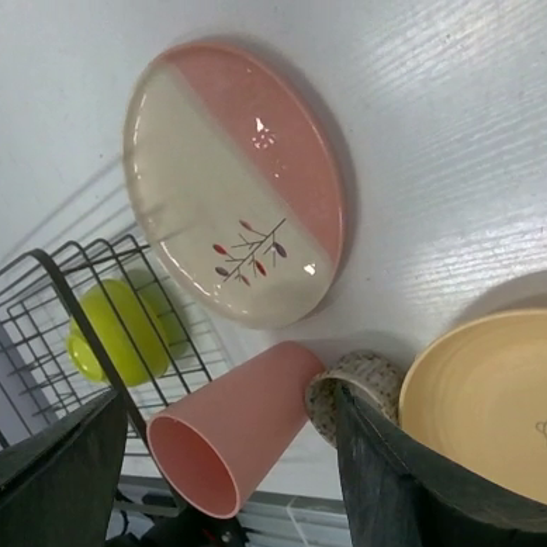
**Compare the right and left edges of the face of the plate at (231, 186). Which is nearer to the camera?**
the right edge

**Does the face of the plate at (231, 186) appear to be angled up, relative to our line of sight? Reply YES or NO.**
NO

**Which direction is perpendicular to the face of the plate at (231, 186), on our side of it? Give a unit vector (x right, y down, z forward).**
x=-0.60, y=0.39, z=-0.70

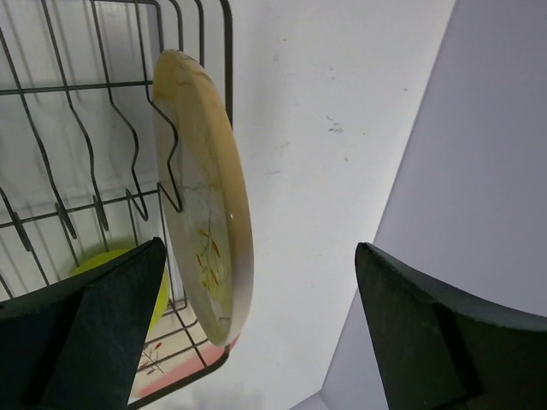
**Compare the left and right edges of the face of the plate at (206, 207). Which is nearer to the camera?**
the right edge

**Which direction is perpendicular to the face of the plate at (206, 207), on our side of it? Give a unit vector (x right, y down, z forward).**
x=-0.88, y=0.17, z=-0.43

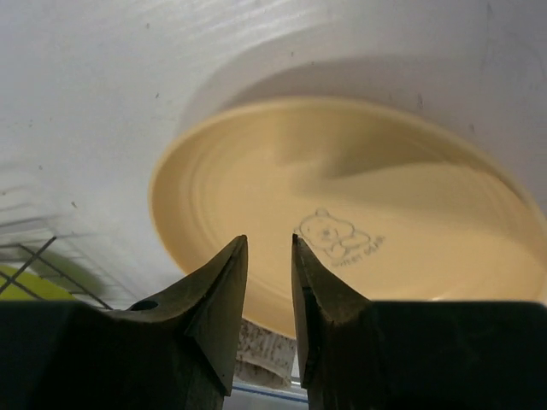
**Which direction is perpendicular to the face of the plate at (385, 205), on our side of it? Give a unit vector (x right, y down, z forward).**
x=-0.29, y=0.70, z=-0.65

